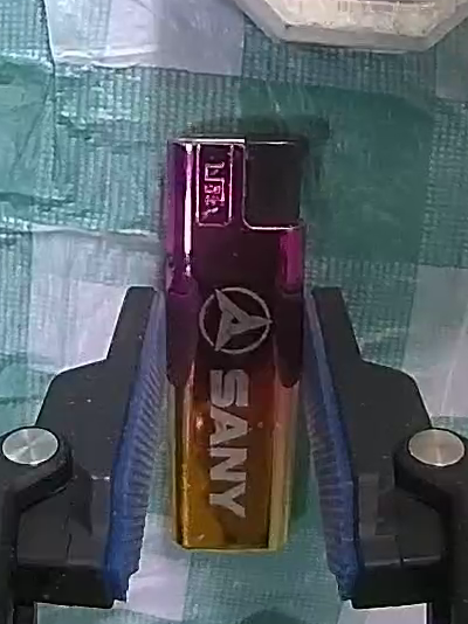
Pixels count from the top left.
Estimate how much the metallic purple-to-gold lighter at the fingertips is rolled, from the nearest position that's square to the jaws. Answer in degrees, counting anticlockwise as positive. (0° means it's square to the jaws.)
1
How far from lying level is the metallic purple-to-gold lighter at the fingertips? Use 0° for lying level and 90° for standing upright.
0 degrees
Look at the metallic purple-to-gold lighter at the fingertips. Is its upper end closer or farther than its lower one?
closer
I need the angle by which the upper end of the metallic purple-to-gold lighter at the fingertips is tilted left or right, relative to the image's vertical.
0 degrees
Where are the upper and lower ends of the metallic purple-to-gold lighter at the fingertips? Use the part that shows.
(234, 138) and (236, 550)
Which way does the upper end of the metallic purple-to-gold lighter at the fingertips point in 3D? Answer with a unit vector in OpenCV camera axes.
[-0.01, -0.94, -0.33]
